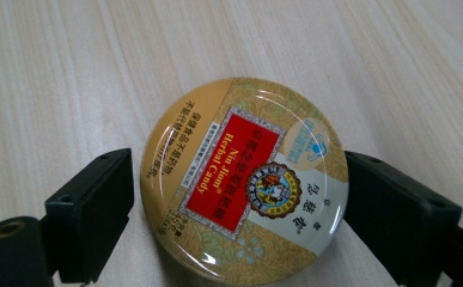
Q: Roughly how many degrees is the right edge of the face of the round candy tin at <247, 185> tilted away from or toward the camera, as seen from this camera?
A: away by 6 deg
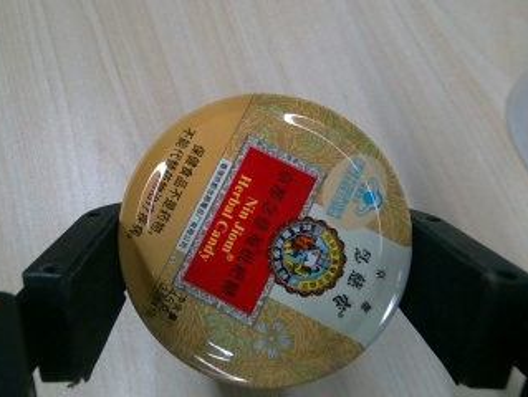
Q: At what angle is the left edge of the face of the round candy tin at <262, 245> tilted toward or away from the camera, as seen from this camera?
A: toward by 4 deg
